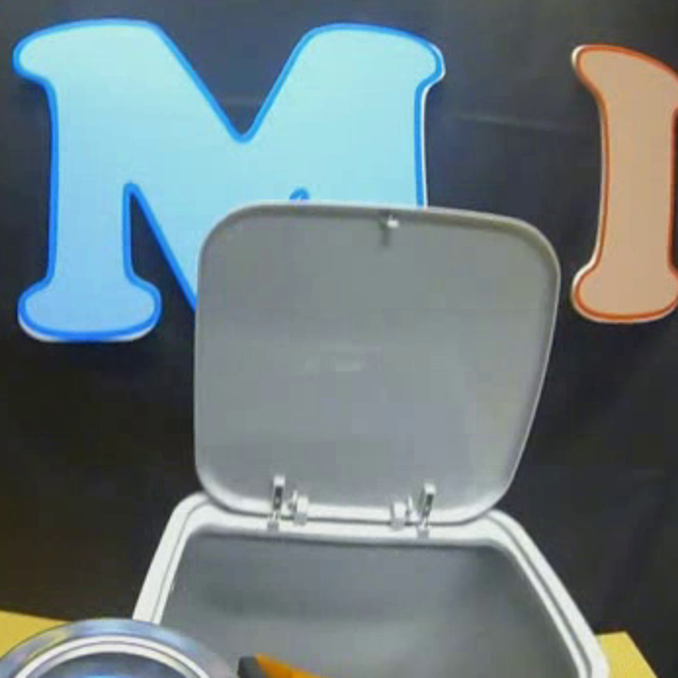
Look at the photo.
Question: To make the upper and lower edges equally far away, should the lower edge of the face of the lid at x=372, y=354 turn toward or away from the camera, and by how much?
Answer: turn it 19° toward the camera

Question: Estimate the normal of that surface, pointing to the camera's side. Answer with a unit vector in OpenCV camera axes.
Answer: x=0.07, y=0.30, z=-0.95

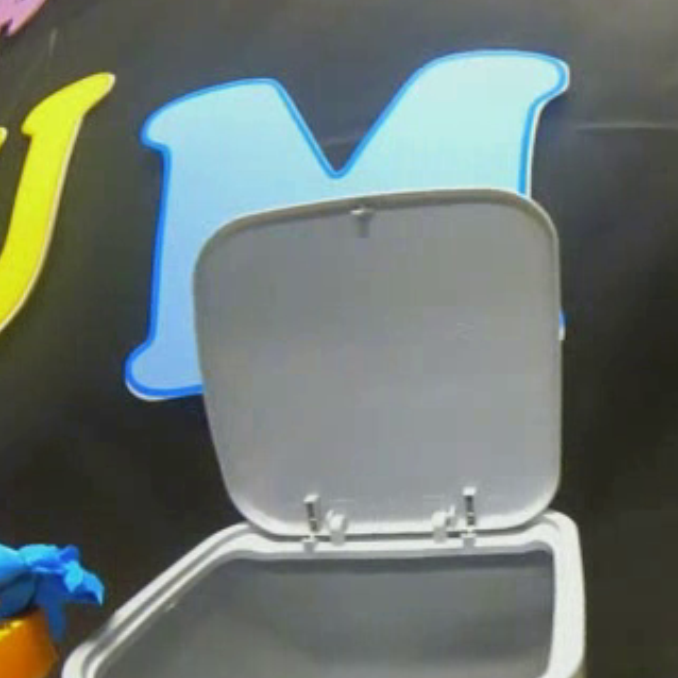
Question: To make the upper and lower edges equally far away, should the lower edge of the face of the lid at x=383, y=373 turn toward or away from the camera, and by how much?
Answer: turn it 12° toward the camera

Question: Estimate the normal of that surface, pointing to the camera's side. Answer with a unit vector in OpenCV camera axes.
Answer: x=-0.33, y=0.15, z=-0.93

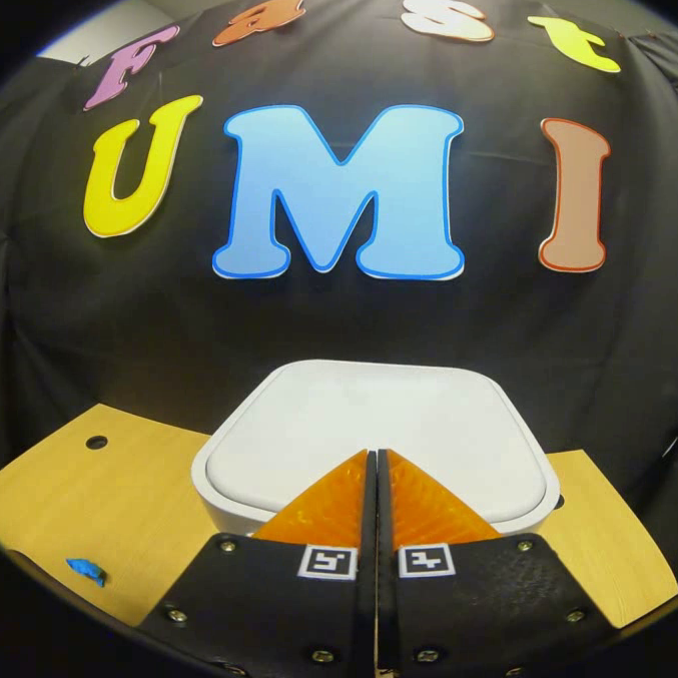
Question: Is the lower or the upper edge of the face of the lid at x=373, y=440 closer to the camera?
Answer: lower

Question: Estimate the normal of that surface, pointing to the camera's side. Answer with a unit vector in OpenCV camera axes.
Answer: x=0.01, y=-0.93, z=-0.37

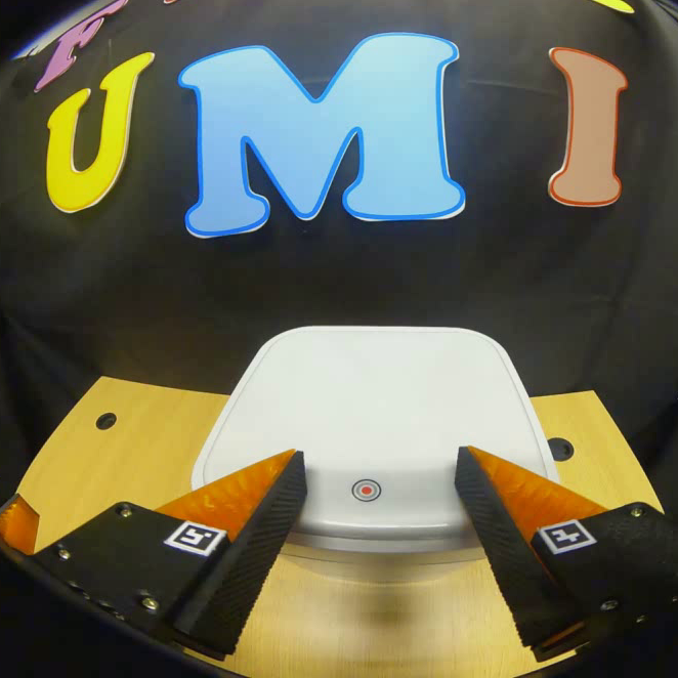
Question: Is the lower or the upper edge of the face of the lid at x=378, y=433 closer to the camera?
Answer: lower

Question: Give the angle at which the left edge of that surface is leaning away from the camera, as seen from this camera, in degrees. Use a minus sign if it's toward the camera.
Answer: 3

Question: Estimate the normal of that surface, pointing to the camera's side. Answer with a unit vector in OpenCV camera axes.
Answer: x=-0.10, y=-0.83, z=-0.55

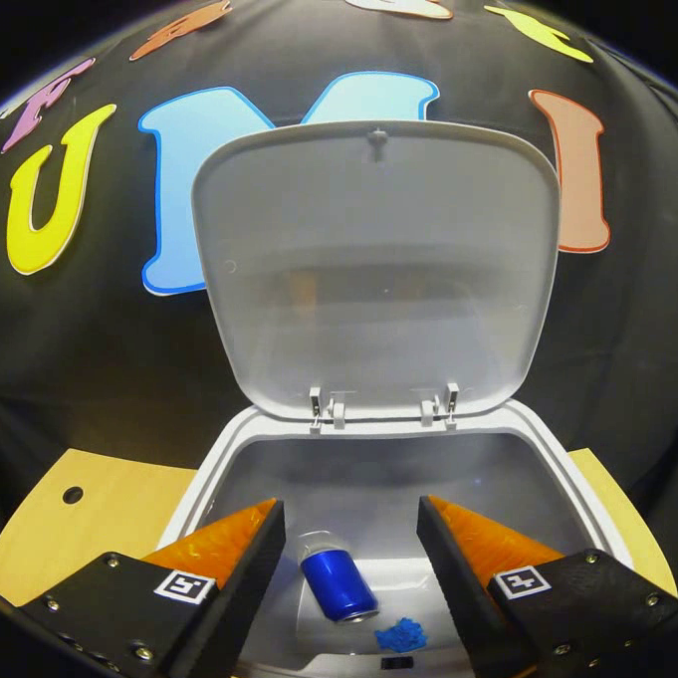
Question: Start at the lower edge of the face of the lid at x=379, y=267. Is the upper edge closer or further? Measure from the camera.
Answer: closer

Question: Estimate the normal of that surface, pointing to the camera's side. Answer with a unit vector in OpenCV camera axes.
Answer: x=-0.08, y=0.47, z=-0.88

